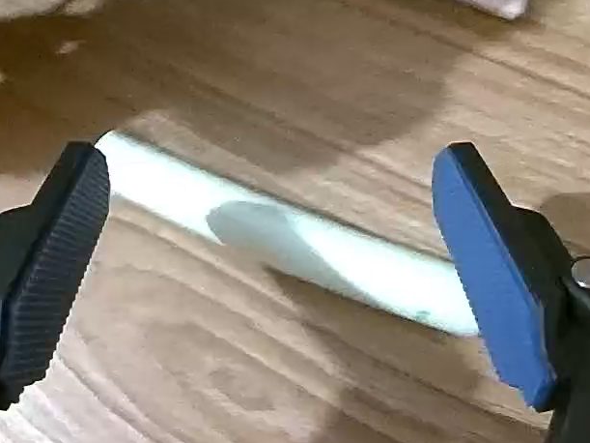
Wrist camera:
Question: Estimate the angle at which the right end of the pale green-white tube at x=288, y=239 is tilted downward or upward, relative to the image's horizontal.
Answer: Down by 22°

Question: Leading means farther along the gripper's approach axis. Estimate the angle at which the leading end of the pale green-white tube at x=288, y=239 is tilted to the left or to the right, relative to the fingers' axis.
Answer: Left by 63°

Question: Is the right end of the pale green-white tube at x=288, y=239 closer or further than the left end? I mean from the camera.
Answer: Closer

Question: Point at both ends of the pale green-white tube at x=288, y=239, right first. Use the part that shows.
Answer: x=488, y=309 and x=95, y=151

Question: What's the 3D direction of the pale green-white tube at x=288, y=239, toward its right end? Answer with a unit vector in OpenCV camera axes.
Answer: (0.90, 0.37, -0.24)

